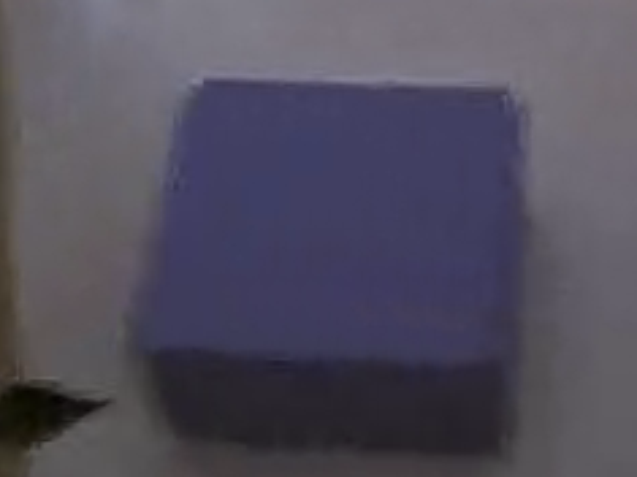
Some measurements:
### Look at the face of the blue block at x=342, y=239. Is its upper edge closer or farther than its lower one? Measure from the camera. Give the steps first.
Normal (right, down, forward): x=-0.06, y=-0.56, z=-0.83
Result: Farther

